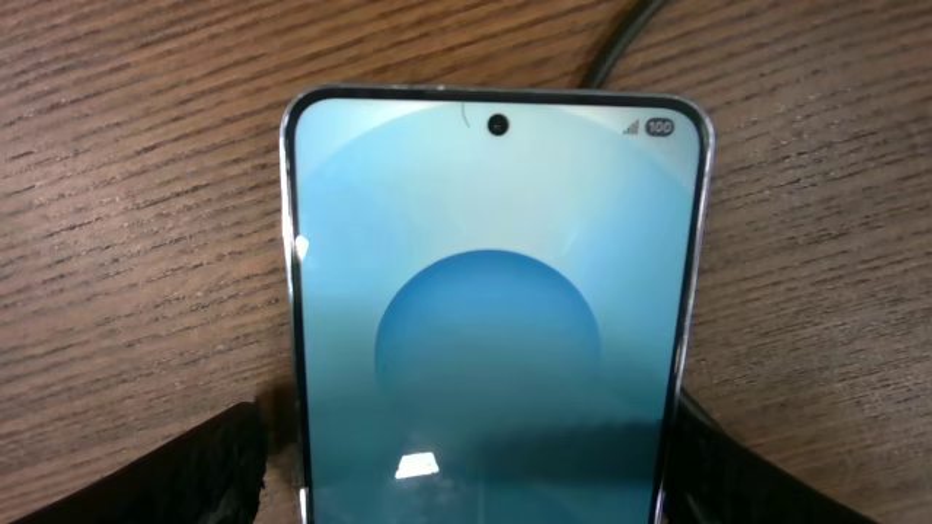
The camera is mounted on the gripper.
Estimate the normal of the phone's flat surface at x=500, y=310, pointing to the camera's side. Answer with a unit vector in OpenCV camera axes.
[0.01, 0.17, -0.99]
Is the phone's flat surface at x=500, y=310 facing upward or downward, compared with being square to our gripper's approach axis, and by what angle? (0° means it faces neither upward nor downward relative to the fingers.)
16° upward.
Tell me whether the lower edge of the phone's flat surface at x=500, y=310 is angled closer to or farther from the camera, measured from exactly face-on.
Farther from the camera.
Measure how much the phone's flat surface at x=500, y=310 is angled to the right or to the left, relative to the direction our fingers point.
0°.
